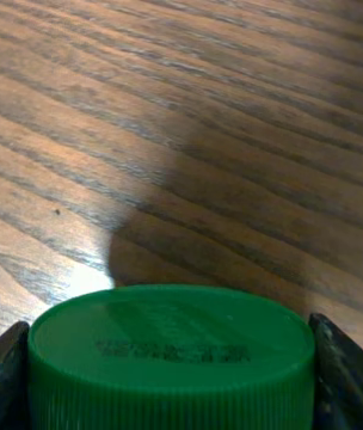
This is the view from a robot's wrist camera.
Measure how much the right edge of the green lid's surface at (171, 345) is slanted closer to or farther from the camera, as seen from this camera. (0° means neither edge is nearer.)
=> Farther from the camera by 3 degrees.
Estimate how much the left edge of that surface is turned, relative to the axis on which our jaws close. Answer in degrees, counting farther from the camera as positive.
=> -1
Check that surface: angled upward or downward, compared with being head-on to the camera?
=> Upward.
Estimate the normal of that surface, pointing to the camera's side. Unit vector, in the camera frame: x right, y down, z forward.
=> x=0.02, y=-0.99, z=-0.12
